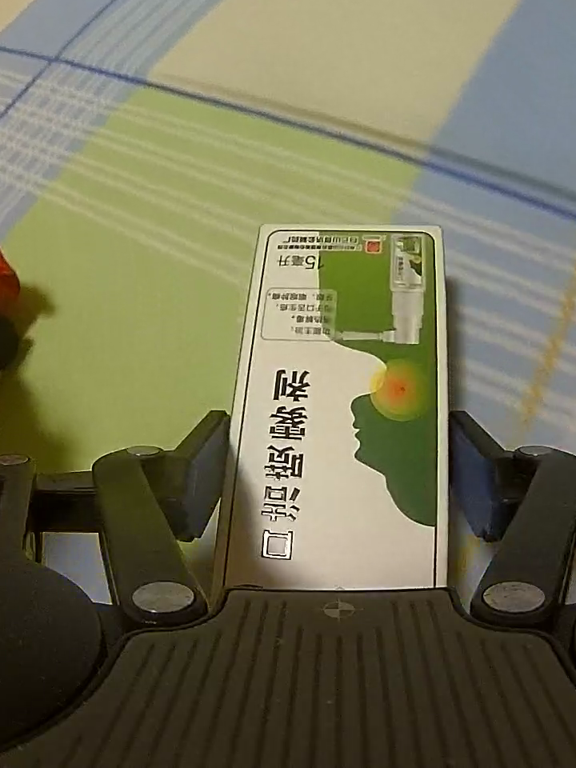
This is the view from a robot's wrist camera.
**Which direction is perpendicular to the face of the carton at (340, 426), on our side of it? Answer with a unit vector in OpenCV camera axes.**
[-0.14, -0.36, -0.92]

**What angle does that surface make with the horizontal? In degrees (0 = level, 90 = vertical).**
3 degrees

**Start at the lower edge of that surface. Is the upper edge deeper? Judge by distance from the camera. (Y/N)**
Y

